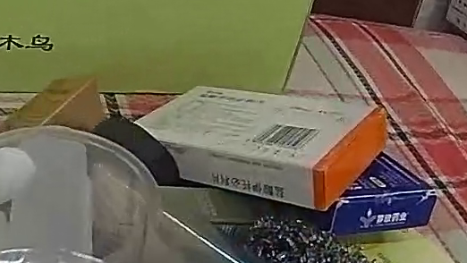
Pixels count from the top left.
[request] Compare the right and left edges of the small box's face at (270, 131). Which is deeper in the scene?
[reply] the left edge
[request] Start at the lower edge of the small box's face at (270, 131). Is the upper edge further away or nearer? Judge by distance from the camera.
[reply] further away
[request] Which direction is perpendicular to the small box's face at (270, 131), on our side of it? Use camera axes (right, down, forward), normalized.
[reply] (-0.13, -0.91, -0.39)
